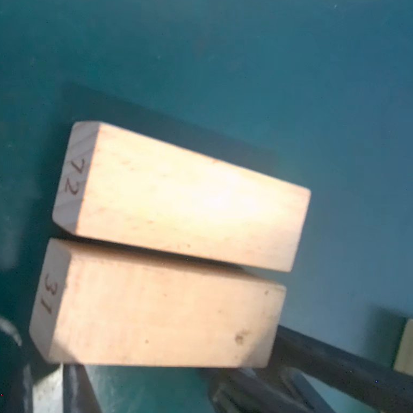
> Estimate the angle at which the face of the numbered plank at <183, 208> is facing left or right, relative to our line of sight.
41° right
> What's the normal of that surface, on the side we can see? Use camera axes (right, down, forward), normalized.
x=0.68, y=0.20, z=-0.70
